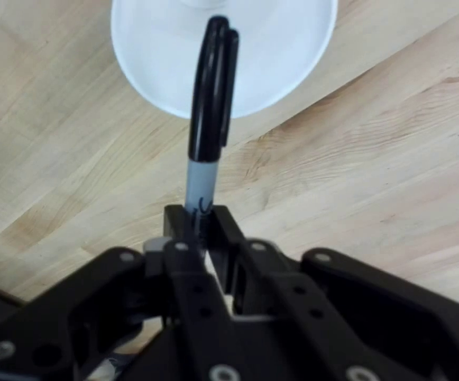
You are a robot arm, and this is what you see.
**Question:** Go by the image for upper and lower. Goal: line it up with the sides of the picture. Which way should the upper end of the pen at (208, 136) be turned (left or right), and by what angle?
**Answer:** Turn it left by 8°

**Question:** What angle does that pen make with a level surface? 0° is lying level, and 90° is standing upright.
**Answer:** 24°

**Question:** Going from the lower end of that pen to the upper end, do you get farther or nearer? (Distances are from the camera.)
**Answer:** Nearer

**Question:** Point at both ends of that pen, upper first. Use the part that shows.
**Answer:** (225, 16) and (192, 244)

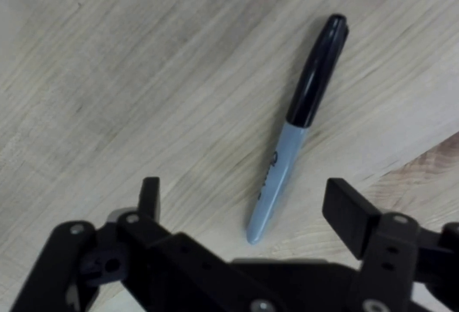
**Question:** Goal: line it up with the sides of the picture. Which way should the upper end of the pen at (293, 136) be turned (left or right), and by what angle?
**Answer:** Turn it left by 21°

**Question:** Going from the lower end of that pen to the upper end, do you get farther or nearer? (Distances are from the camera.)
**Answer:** Nearer

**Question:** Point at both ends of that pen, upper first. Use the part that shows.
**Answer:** (341, 14) and (250, 243)

